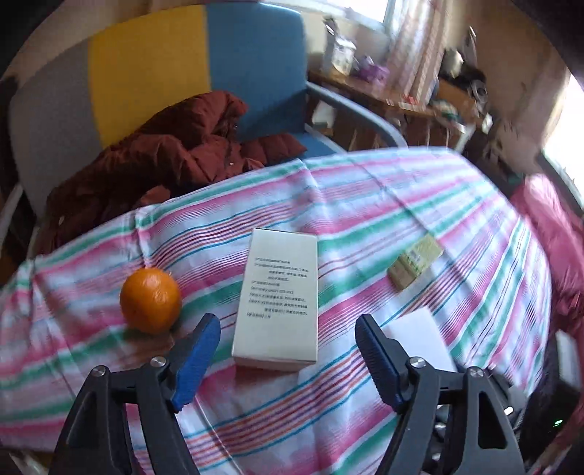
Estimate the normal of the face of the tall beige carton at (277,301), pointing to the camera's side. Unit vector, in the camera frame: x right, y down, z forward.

x=0.13, y=-0.64, z=-0.76

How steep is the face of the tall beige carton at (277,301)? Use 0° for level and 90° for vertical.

1°

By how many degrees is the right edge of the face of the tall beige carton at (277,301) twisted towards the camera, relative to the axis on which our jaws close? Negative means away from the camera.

-6

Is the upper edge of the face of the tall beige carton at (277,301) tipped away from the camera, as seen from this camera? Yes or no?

yes

